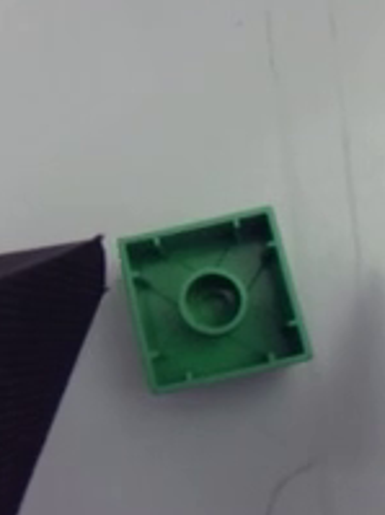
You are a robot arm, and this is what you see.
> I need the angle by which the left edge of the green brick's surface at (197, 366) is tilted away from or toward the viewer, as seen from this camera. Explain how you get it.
Normal (right, down, forward): x=-0.09, y=-0.13, z=-0.99
Result: 5° away
